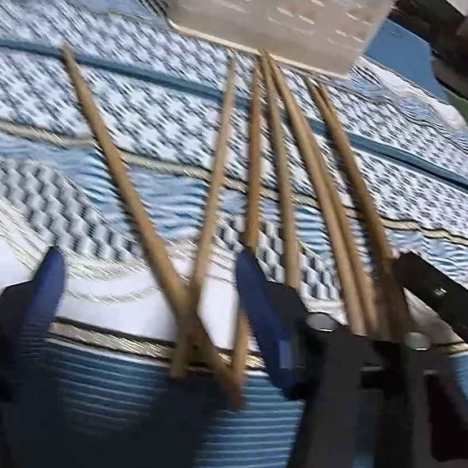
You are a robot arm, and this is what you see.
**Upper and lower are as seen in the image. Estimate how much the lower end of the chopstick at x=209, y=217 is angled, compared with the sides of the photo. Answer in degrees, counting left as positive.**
10

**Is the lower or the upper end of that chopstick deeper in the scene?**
upper

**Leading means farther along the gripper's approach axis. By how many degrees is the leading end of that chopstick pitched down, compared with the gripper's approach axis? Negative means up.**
-37

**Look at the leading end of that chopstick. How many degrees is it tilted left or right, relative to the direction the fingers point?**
right by 18°

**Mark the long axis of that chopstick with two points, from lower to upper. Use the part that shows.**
x=175, y=378 and x=234, y=54

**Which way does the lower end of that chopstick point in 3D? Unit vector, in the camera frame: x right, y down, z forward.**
x=-0.12, y=0.87, z=-0.48

